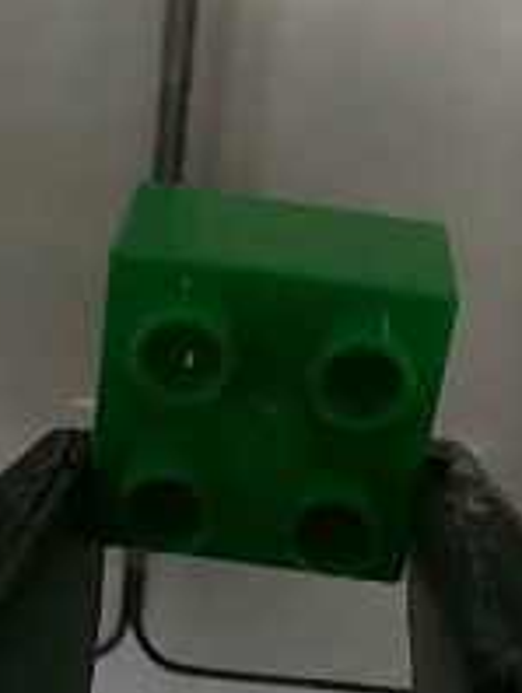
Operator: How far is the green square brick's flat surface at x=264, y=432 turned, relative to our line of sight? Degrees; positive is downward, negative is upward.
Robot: 24
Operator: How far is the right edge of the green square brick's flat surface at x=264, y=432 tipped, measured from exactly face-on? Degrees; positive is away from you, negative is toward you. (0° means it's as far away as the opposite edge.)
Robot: -3
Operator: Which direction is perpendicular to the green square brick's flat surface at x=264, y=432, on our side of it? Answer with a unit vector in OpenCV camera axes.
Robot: x=-0.06, y=0.35, z=-0.93
